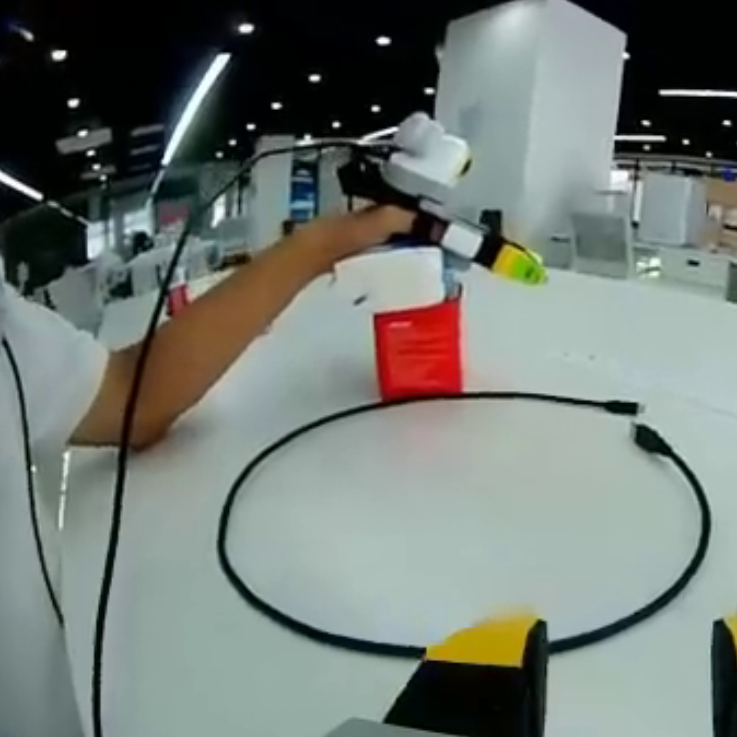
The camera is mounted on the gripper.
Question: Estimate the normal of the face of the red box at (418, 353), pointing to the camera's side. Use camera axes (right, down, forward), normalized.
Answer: [-0.16, 0.34, -0.93]

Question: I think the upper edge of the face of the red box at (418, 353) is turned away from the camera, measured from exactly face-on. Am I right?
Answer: No.

